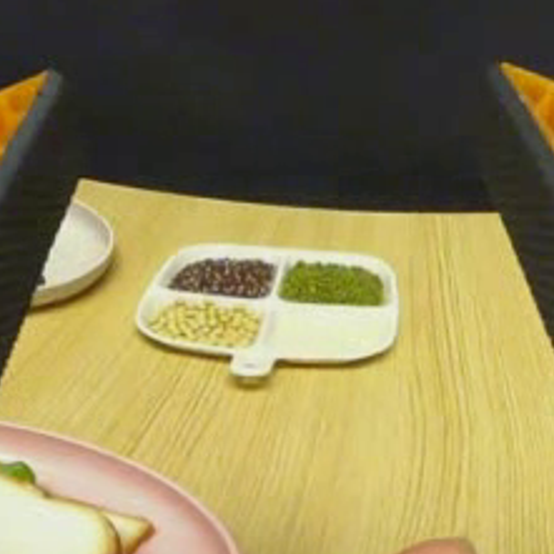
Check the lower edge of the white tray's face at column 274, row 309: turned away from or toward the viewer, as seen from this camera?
toward
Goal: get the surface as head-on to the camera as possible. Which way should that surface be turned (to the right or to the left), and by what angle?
turn it 2 degrees left
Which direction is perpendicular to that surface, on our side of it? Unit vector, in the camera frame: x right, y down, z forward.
[0.02, -0.81, -0.59]
